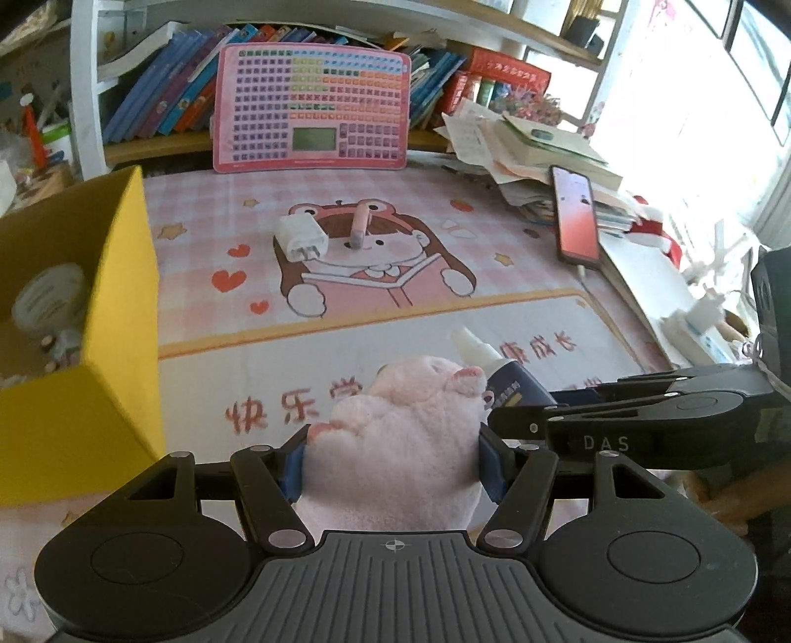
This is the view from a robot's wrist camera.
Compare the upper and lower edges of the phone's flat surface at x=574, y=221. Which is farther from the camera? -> upper
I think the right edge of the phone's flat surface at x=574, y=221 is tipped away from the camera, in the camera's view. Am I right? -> yes
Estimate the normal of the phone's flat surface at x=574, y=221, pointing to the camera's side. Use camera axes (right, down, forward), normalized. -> (0.14, -0.19, -0.97)
